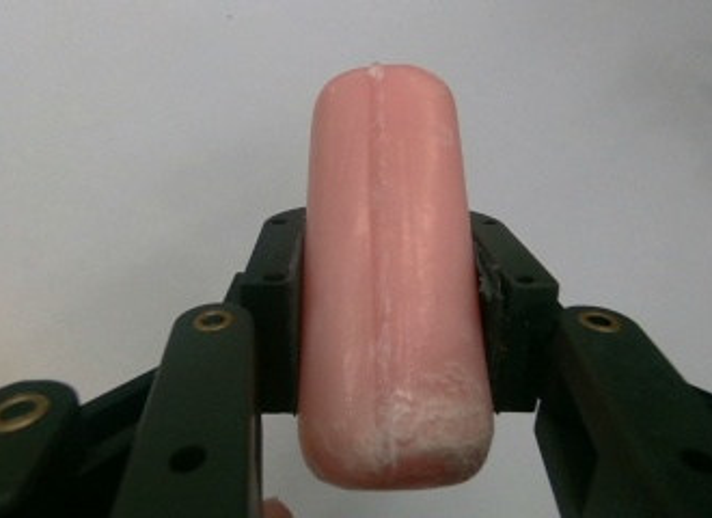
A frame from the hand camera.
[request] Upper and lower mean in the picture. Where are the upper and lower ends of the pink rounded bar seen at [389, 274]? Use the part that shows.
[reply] [380, 65] and [397, 489]
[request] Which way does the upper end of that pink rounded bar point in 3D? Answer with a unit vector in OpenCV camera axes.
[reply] (-0.01, -0.93, 0.37)
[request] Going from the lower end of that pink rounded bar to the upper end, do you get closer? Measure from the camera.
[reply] No
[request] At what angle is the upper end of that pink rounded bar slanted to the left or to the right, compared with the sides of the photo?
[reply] 2° left
